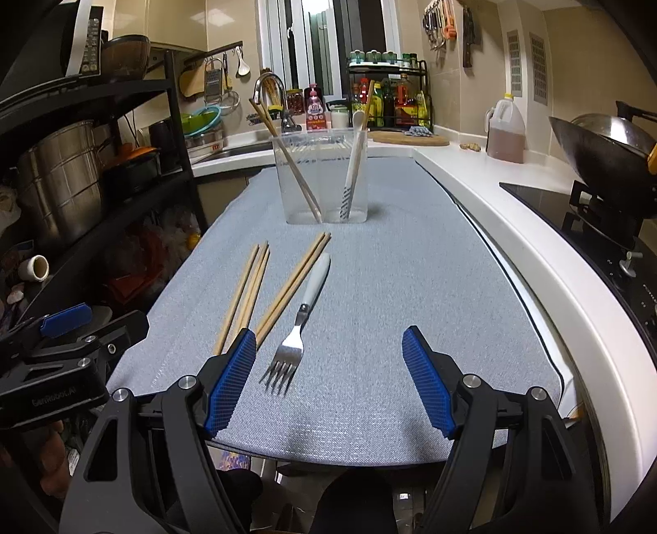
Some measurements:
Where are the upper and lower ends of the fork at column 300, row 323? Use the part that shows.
column 326, row 253 and column 274, row 393
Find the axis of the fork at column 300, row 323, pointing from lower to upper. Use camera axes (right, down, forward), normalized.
[0.21, -0.62, 0.76]
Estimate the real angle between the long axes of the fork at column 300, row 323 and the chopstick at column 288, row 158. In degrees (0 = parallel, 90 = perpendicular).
87°.
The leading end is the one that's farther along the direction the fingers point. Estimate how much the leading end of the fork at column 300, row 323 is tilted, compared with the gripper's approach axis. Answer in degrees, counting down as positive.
-25
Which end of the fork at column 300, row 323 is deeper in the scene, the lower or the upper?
Upper.
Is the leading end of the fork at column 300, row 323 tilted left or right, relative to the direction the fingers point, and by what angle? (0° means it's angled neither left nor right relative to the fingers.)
13° right.
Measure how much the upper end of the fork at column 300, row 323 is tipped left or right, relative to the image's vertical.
20° right.
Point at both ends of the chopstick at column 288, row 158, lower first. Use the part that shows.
column 322, row 221 and column 253, row 96
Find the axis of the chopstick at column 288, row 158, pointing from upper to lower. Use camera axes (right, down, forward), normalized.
[0.42, 0.72, 0.55]
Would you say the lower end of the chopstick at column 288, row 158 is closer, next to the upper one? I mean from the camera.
No.
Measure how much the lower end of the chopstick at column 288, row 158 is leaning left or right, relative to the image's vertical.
29° right.
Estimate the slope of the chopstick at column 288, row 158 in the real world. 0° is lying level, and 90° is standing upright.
70°.
